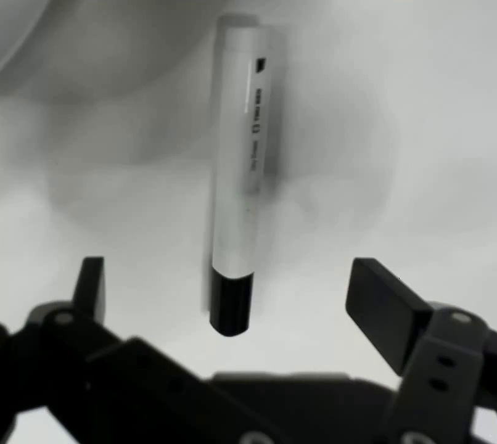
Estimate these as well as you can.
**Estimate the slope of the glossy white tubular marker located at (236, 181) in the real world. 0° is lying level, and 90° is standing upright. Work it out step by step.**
Ends: upper (243, 14); lower (231, 336)
Axis, lower to upper (right, down, forward): (0.04, -0.93, -0.36)
Up: (0.20, 0.45, -0.87)
Result: 5°

